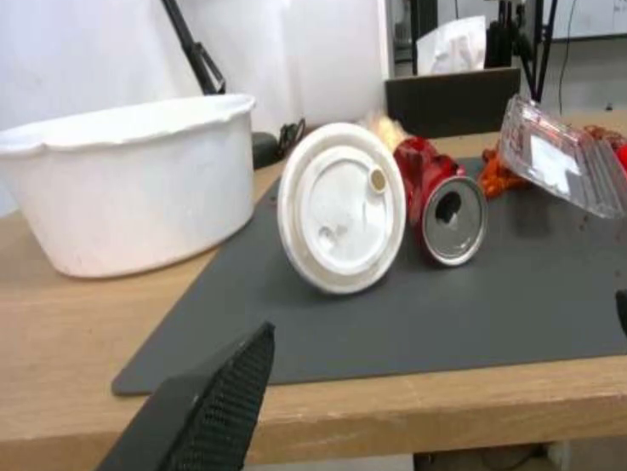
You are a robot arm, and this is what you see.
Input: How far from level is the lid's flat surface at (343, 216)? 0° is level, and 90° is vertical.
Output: 75°
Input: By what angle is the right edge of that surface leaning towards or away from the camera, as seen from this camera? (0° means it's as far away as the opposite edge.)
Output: 8° away
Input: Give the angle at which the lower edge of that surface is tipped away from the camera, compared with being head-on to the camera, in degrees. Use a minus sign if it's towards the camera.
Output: 0
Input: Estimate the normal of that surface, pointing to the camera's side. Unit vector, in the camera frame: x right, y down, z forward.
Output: [0.07, 0.03, -1.00]
